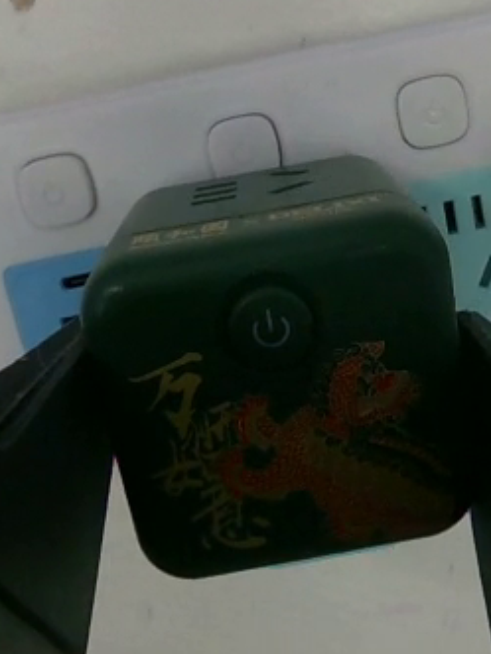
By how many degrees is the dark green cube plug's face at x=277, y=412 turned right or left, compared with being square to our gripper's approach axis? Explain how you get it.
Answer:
Normal (right, down, forward): (-0.02, 0.33, -0.94)
Fingers: (0.04, -0.84, 0.54)
Result: Right by 3 degrees
